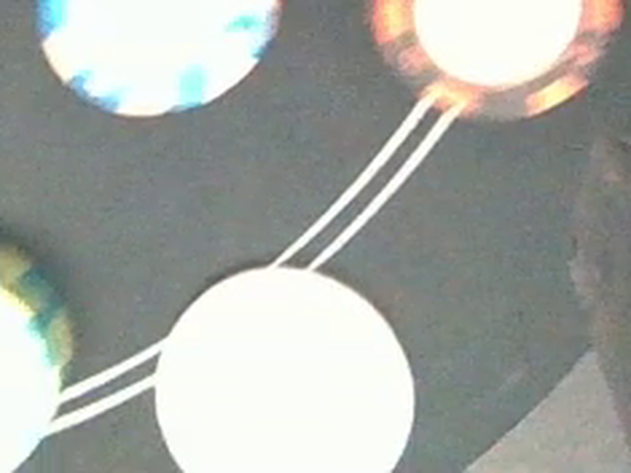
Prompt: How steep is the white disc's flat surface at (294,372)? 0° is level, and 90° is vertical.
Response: 3°

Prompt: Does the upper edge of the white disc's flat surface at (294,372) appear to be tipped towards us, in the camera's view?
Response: yes

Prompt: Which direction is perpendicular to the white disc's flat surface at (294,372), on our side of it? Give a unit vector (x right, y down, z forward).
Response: x=0.01, y=0.28, z=-0.96

